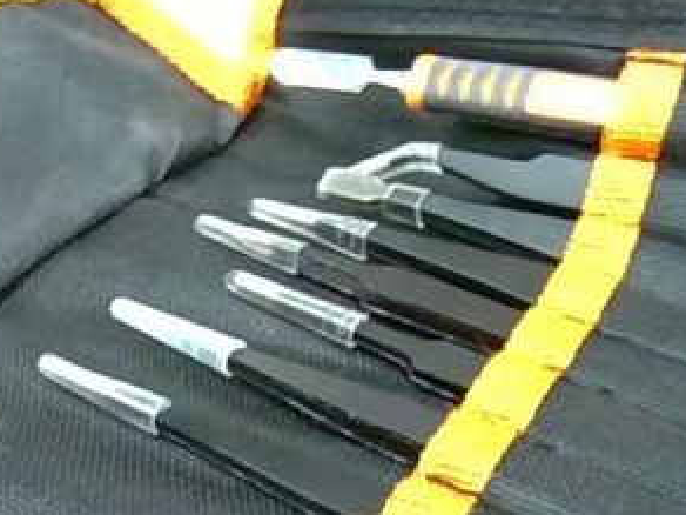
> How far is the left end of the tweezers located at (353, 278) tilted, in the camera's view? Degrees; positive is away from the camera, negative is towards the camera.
28
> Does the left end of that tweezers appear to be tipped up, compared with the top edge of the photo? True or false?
true
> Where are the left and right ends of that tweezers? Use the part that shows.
(195, 224) and (512, 333)
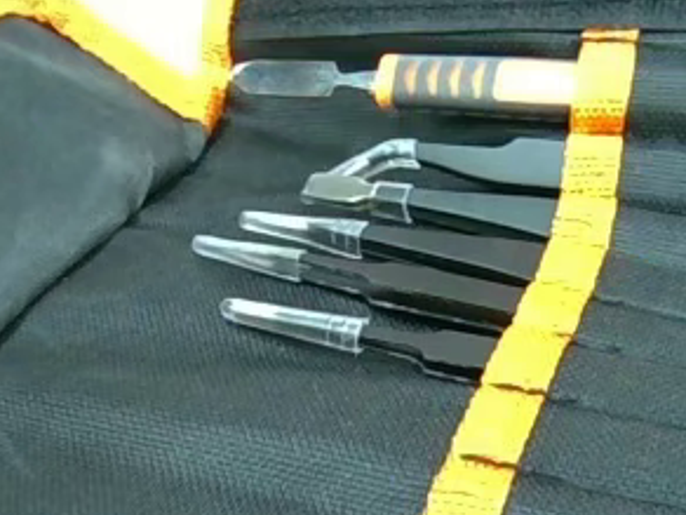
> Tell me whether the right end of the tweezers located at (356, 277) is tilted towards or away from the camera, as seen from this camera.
towards the camera
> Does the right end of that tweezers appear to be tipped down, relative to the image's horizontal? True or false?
true
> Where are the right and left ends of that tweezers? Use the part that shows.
(517, 311) and (192, 244)
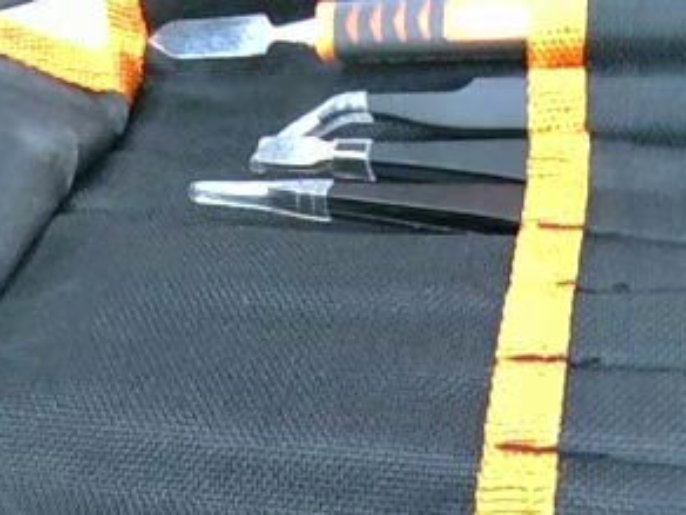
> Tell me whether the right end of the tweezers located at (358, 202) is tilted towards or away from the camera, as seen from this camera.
towards the camera
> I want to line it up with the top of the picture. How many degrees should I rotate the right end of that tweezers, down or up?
turn it up by 4°
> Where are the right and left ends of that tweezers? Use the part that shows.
(521, 213) and (191, 192)
